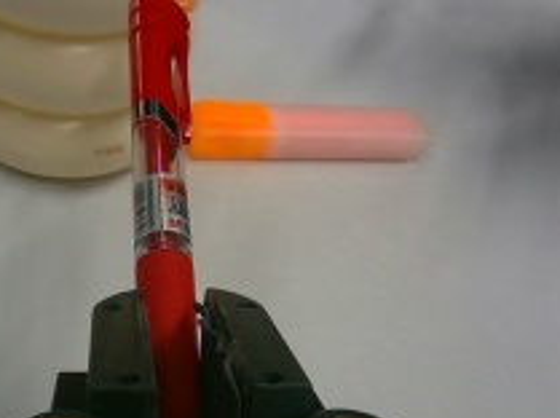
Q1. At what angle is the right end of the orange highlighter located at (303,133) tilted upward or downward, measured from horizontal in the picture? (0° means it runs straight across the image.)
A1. down by 2°

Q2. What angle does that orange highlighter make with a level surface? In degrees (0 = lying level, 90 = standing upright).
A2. 1°

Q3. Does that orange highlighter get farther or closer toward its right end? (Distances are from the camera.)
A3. farther

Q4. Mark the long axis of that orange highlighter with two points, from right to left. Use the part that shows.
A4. (428,138) and (189,129)

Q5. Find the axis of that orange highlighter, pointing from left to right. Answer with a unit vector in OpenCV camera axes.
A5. [0.91, 0.03, 0.42]

